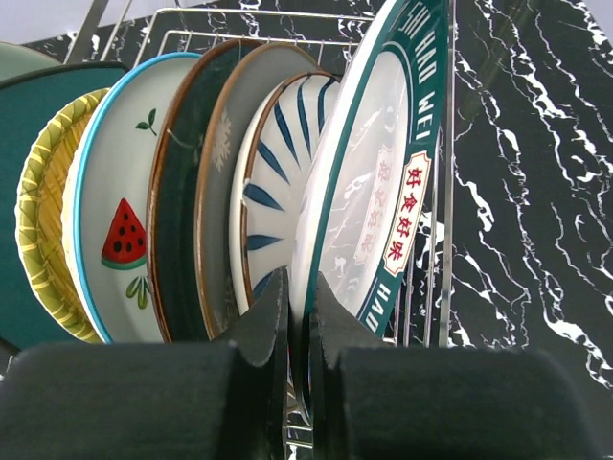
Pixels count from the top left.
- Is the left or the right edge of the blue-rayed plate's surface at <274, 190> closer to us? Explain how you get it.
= Normal (right, down, forward): x=0.89, y=-0.02, z=-0.46
Result: The left edge.
